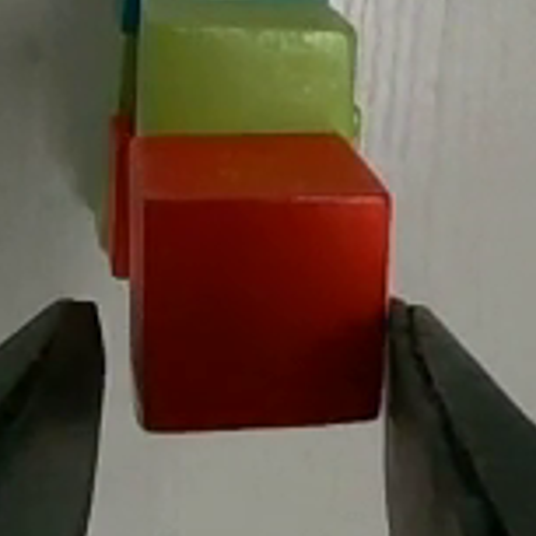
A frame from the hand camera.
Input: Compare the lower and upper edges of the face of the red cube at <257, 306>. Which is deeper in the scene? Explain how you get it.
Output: Normal (right, down, forward): x=0.18, y=0.28, z=-0.94
Result: Lower
